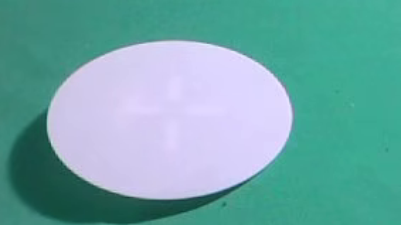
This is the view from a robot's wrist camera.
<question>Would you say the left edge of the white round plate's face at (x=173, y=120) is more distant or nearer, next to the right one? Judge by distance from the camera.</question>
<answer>more distant</answer>
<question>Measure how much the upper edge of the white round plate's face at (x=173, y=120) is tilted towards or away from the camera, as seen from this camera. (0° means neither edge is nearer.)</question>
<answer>49 deg away</answer>
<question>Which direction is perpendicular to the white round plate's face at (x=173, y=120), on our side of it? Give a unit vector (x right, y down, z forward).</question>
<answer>[-0.07, -0.76, -0.65]</answer>
